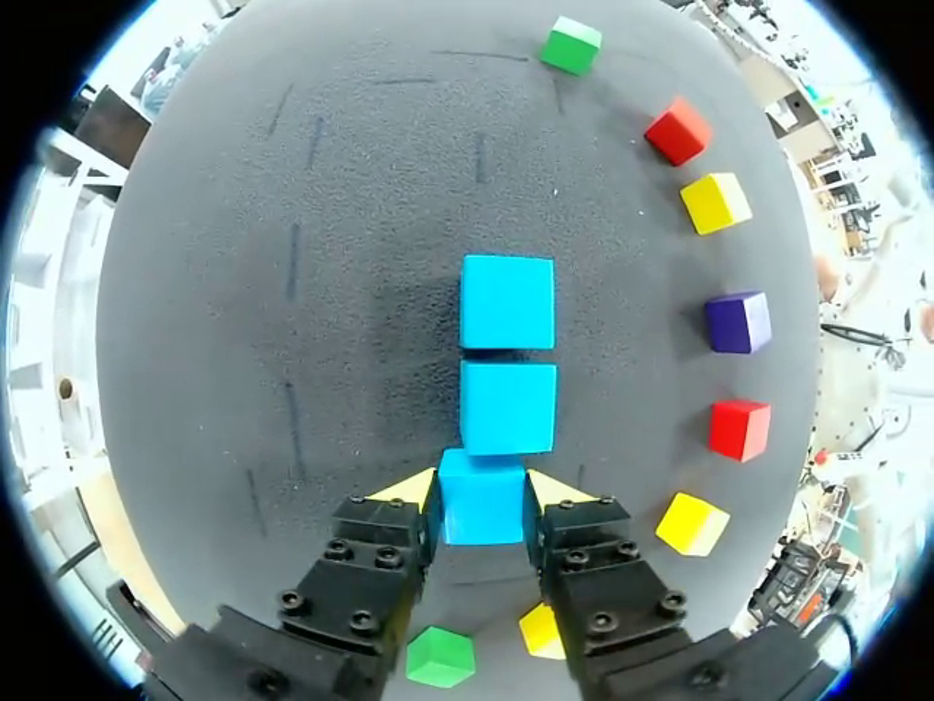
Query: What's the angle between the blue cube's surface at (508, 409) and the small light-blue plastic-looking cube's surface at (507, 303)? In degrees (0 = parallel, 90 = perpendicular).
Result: 0 degrees
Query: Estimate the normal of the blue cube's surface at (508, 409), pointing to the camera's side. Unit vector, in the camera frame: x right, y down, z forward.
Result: [0.07, 0.01, -1.00]
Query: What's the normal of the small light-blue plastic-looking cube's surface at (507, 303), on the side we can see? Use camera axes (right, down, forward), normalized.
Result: [0.06, 0.02, -1.00]
